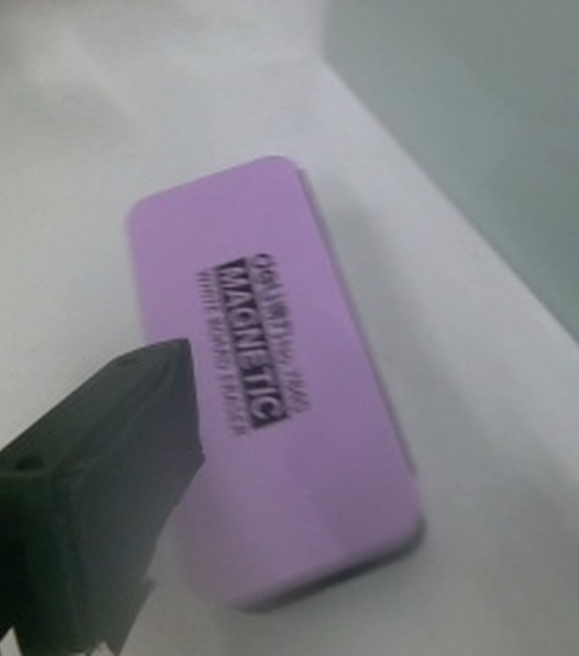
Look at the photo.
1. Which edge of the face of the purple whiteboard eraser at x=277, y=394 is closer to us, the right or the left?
The right edge
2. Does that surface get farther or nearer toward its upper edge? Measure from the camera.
Farther
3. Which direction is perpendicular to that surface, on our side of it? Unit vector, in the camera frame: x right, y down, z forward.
(-0.25, -0.48, -0.84)
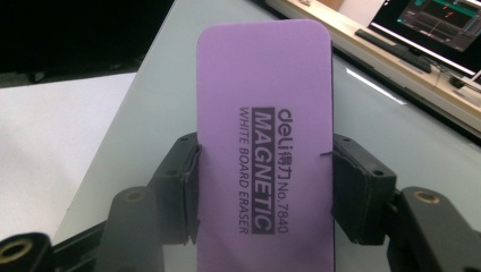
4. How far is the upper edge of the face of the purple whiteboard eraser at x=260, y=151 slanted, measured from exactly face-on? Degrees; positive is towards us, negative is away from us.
4
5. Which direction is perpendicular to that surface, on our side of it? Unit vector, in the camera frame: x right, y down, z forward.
(-0.11, 0.01, -0.99)
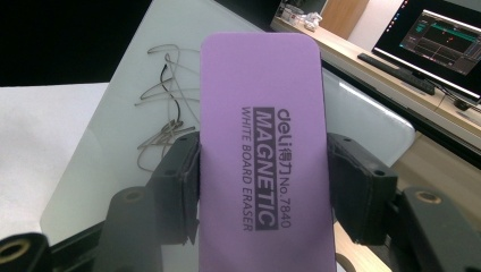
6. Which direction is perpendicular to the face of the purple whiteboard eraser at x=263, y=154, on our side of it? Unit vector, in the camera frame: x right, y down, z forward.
(-0.02, -0.11, -0.99)
